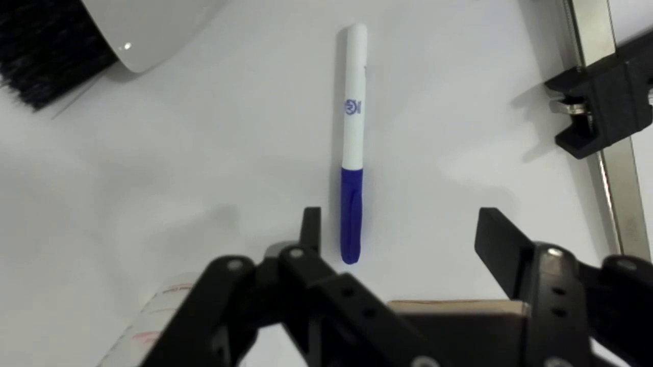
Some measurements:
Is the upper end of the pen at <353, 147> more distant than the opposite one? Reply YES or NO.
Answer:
NO
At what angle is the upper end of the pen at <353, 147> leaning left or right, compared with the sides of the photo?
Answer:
2 deg right
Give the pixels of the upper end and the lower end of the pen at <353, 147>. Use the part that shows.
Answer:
<358, 24> and <348, 263>
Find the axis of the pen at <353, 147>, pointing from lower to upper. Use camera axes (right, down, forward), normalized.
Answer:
[0.02, -0.95, -0.30]
